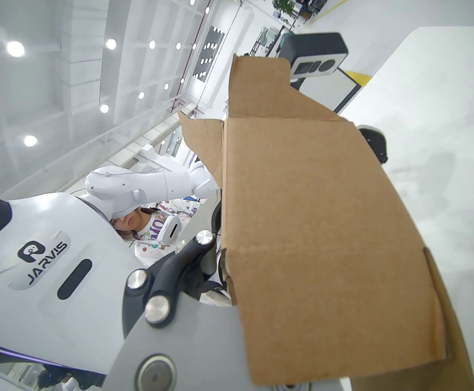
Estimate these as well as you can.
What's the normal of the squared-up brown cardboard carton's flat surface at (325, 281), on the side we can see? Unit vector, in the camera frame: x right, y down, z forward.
(0.04, -0.43, -0.90)
